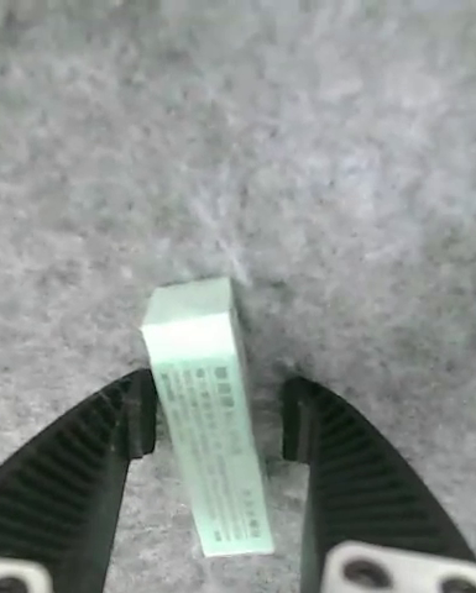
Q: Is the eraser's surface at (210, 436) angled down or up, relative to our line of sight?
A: down
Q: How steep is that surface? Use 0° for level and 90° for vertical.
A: 1 deg
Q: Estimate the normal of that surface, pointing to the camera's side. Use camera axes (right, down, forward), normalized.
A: (0.04, 0.42, -0.90)
